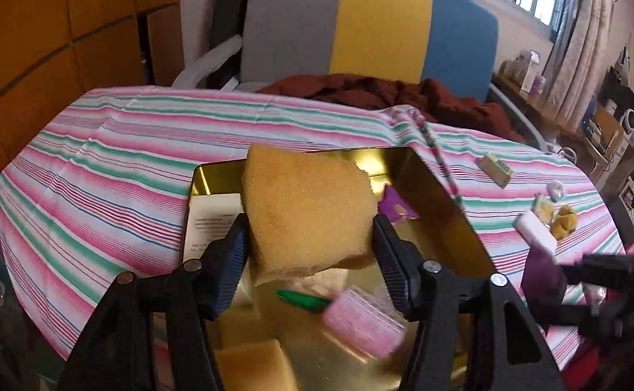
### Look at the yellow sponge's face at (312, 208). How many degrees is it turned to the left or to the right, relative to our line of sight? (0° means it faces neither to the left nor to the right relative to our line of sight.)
right by 22°

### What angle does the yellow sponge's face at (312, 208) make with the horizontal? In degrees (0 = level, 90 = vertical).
18°

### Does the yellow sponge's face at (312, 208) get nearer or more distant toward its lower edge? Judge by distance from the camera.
nearer

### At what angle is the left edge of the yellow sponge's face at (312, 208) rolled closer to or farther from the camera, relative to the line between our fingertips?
closer by 19°

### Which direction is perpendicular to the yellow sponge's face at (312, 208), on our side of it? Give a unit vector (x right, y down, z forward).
(0.36, -0.46, -0.81)

